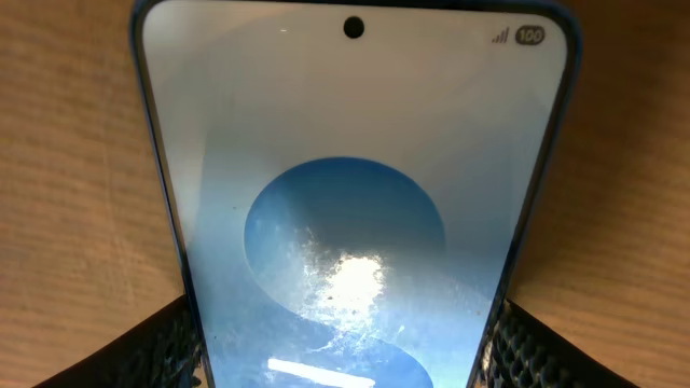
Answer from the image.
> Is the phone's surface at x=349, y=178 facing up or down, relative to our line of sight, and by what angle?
down by 23°
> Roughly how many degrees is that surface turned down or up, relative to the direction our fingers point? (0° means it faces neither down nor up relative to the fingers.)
up by 1°
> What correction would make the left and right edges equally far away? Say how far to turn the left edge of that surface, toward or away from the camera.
turn it toward the camera by 1°
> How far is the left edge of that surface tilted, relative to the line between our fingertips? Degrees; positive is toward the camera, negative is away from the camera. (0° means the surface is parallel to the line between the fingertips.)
-1
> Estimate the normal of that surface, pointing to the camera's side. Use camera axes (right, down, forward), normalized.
[-0.04, 0.43, -0.90]
